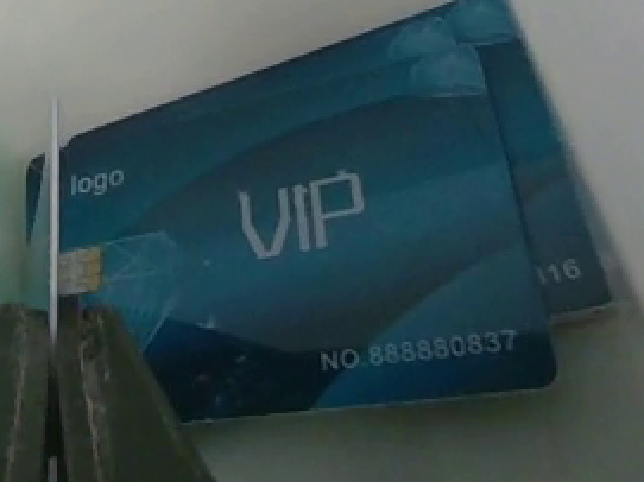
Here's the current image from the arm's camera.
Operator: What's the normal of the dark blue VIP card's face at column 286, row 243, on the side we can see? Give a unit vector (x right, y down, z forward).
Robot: x=-0.26, y=-0.28, z=-0.92
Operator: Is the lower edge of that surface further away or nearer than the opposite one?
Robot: nearer
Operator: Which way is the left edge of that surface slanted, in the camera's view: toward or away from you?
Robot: away
